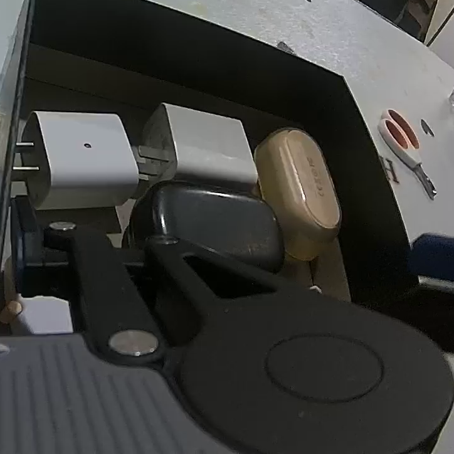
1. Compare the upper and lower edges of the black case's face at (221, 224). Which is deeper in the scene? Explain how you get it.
Normal (right, down, forward): [0.56, -0.47, -0.68]
Result: The upper edge
